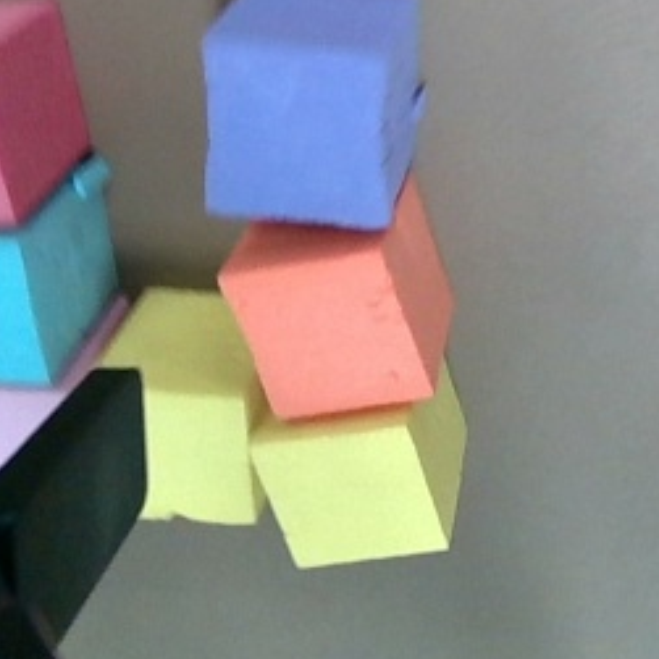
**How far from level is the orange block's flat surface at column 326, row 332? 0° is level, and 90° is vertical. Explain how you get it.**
Normal (right, down, forward): [-0.19, 0.60, -0.78]
Up: [-0.21, 0.59, -0.78]
Result: 1°

